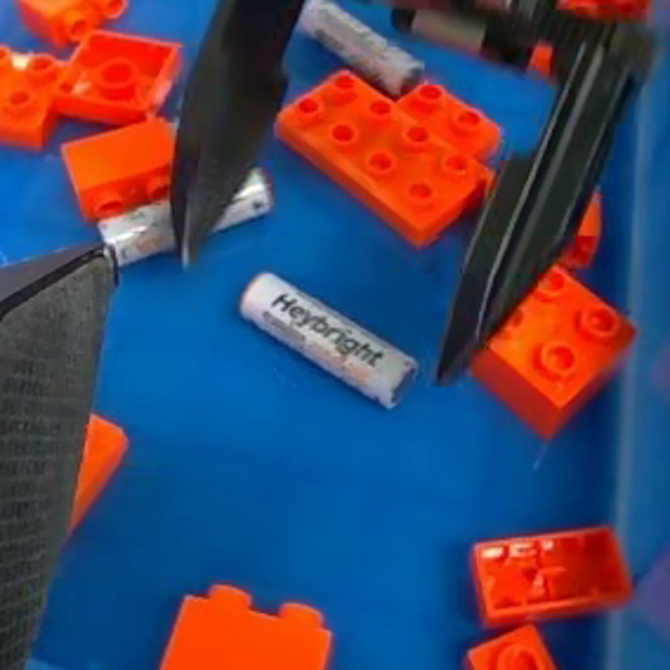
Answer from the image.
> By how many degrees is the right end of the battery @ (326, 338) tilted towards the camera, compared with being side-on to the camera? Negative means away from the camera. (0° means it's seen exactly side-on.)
17
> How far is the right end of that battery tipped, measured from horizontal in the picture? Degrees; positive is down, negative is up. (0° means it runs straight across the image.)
32
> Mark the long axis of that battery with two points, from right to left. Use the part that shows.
(406, 388) and (246, 288)
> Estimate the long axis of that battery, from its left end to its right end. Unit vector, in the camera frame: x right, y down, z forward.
x=0.81, y=0.50, z=-0.29
